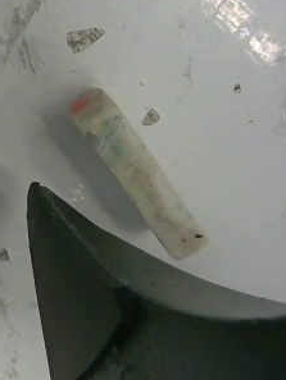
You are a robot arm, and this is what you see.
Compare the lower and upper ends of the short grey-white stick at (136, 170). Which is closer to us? Upper.
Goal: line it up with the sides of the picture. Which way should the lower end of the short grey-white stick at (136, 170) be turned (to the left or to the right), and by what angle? Turn it left by 34 degrees.
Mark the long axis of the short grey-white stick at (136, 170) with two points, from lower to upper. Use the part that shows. (193, 254) and (83, 93)
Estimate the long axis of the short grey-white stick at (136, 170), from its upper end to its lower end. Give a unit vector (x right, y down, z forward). x=0.46, y=0.73, z=0.50
